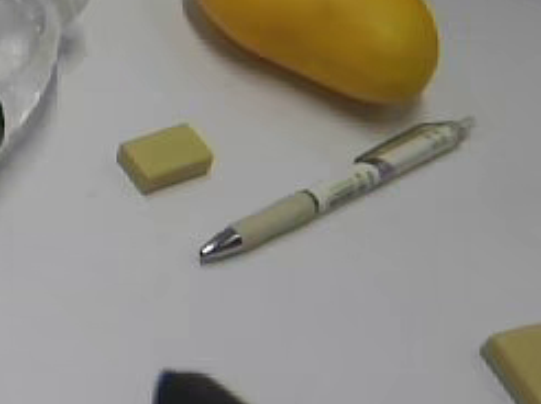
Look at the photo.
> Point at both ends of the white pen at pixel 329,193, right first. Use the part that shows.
471,119 and 199,259
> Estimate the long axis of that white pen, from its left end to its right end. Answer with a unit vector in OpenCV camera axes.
[0.70, -0.39, 0.60]
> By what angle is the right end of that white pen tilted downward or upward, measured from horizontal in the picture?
Up by 27°
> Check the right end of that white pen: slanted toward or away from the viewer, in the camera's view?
Away
